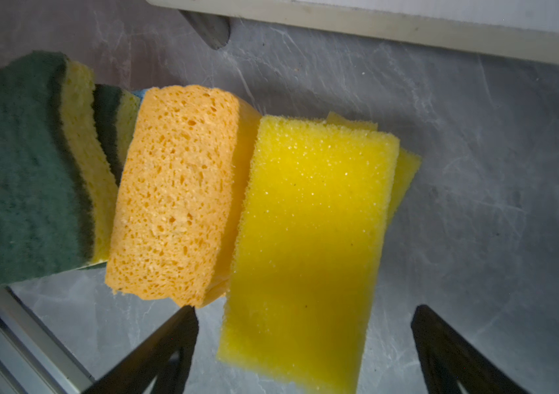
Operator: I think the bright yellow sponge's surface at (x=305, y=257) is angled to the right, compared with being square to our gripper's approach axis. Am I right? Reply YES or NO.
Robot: NO
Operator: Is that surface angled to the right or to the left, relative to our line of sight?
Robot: To the left
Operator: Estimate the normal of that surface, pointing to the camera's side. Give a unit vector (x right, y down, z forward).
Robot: (-0.28, -0.04, -0.96)
